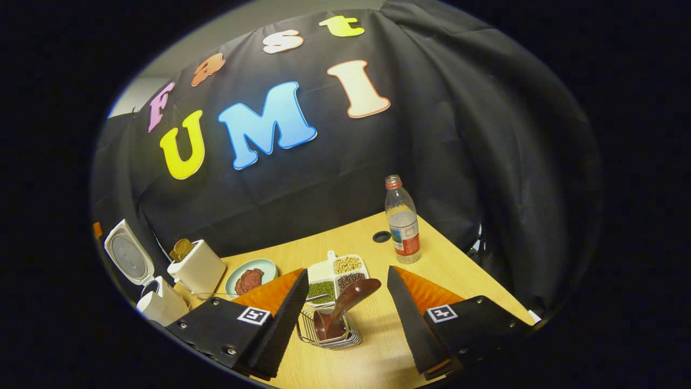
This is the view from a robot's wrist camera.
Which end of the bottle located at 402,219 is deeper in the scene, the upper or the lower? the lower end
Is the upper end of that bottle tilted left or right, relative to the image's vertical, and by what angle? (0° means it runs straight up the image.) left by 12°
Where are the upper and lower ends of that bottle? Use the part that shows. 391,175 and 410,263
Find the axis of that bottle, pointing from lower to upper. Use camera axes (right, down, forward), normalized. x=-0.29, y=-0.94, z=-0.19
